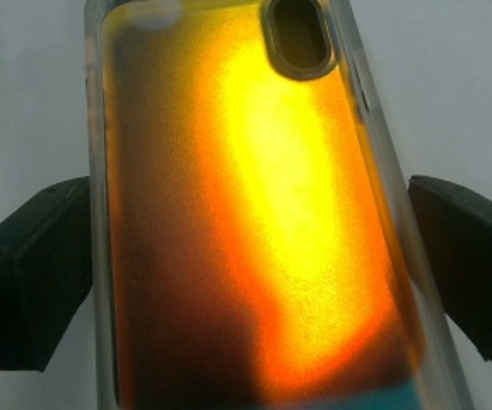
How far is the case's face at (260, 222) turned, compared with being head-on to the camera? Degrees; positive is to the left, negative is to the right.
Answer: -8
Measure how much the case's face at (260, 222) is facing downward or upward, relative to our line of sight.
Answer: up by 16 degrees
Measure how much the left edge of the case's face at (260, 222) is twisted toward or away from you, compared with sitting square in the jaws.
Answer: toward by 2 degrees
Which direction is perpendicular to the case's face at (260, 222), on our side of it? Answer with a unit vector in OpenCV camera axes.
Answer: (0.10, -0.31, -0.94)
